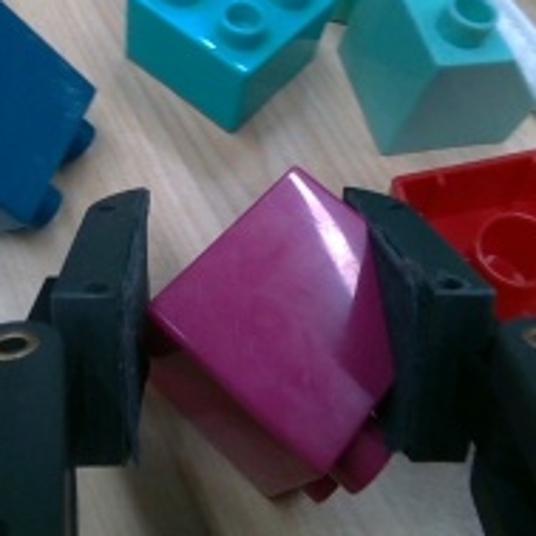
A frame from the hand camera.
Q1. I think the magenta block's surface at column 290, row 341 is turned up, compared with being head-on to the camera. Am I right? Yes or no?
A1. yes

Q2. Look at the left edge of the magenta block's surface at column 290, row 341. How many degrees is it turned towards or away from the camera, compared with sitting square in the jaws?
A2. towards the camera by 1 degree

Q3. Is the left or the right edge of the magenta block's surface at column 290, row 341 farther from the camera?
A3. the right edge

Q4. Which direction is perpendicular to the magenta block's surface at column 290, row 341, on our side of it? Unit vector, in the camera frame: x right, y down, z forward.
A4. x=0.13, y=-0.41, z=-0.90

